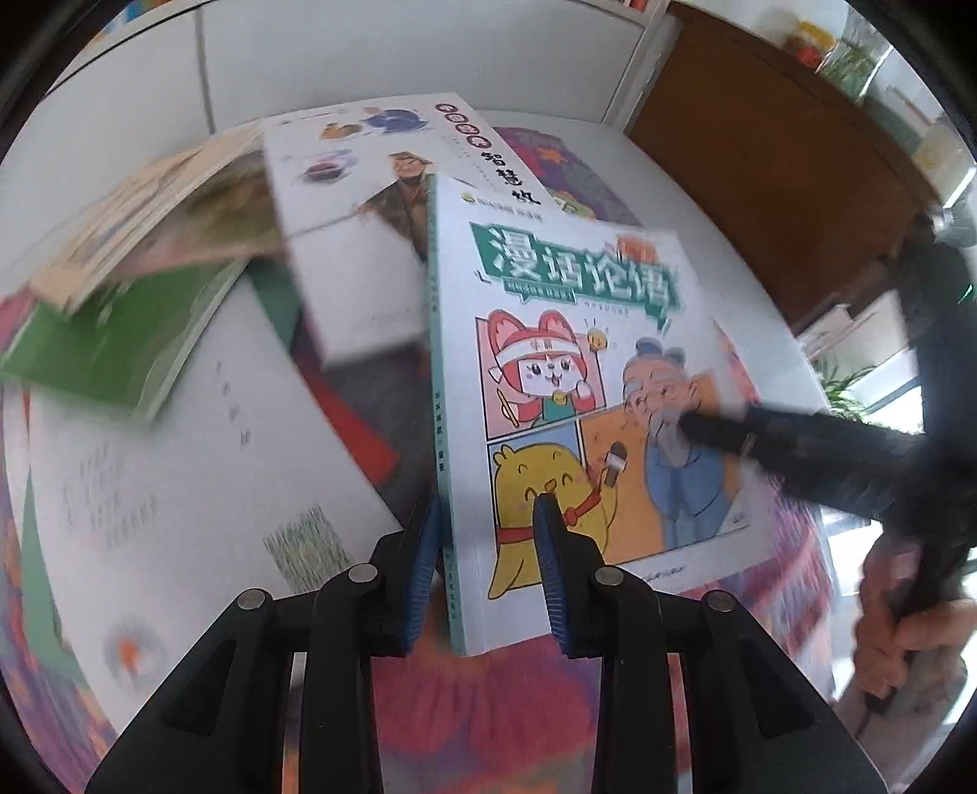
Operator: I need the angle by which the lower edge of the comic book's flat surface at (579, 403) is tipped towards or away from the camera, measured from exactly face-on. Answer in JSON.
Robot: {"direction": "towards", "degrees": 24}
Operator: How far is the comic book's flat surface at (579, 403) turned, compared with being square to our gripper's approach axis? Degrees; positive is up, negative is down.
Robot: 36
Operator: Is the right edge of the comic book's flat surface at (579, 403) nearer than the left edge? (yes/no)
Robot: No
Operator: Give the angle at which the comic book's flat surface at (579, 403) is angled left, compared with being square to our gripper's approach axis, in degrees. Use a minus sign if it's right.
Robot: -19
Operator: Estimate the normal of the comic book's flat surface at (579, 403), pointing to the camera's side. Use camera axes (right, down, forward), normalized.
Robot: [0.30, -0.37, -0.88]
